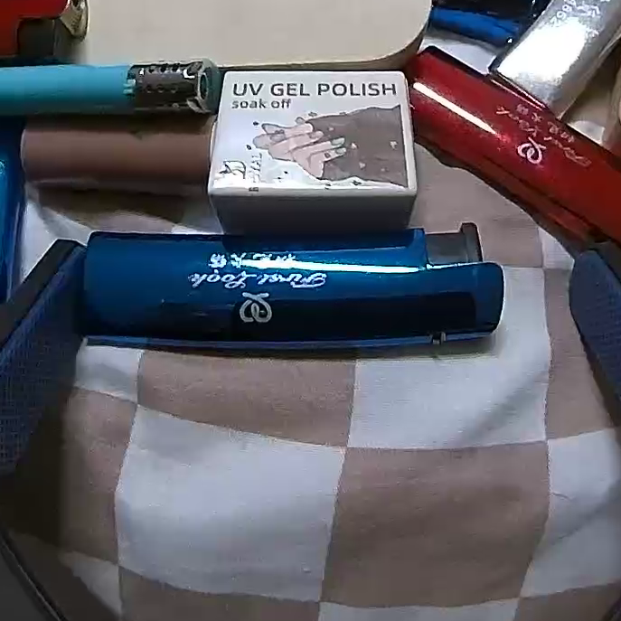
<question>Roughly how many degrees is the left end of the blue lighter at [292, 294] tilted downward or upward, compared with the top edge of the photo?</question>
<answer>2° down</answer>
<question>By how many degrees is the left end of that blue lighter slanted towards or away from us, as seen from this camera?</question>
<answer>6° away</answer>
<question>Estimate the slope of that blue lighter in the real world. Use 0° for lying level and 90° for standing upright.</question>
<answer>3°</answer>
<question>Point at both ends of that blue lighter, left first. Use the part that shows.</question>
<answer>[81, 290] and [502, 278]</answer>
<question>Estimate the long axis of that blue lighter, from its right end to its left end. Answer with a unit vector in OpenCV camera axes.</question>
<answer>x=-1.00, y=0.04, z=0.05</answer>
